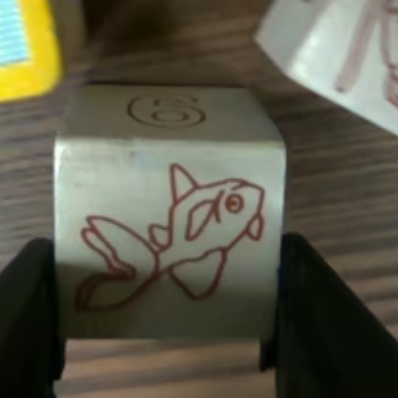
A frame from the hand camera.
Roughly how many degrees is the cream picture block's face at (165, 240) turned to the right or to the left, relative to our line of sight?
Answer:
1° to the right
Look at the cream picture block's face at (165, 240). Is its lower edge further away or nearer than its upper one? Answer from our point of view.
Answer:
further away
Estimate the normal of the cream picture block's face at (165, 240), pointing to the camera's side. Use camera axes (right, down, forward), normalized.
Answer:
(0.06, 0.31, -0.95)
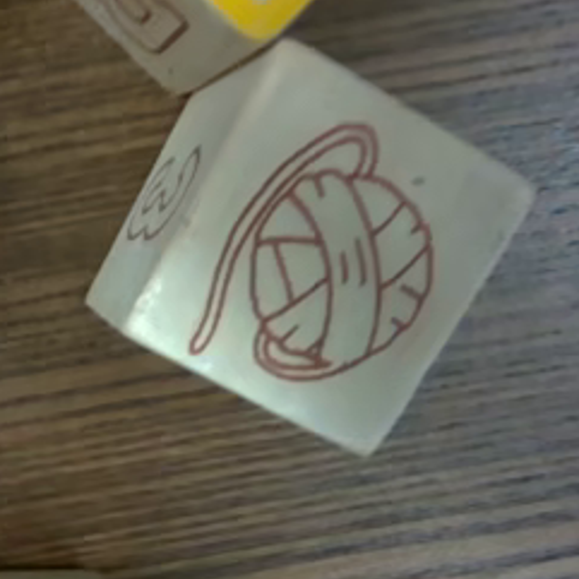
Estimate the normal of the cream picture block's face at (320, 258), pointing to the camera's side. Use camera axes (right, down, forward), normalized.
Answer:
(0.37, 0.09, -0.92)
